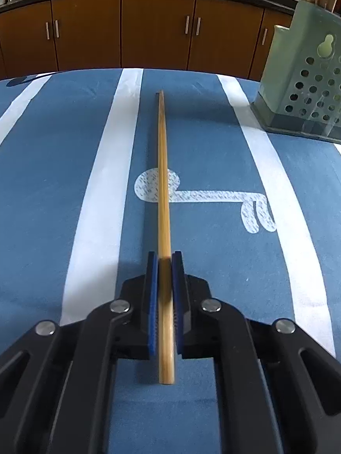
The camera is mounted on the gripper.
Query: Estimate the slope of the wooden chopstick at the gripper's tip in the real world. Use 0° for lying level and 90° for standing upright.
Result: 3°
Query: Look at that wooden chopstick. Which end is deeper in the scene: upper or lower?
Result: Upper
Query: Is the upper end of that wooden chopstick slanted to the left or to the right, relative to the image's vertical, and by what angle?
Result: Left by 1°
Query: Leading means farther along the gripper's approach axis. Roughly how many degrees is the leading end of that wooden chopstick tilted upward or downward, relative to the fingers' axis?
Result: Up by 34°
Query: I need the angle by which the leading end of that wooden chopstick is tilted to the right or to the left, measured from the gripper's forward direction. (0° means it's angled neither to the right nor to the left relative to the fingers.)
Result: Left by 1°
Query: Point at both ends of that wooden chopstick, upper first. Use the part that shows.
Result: <161, 90> and <167, 384>
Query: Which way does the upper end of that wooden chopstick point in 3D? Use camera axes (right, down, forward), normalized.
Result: (-0.03, -0.82, 0.57)
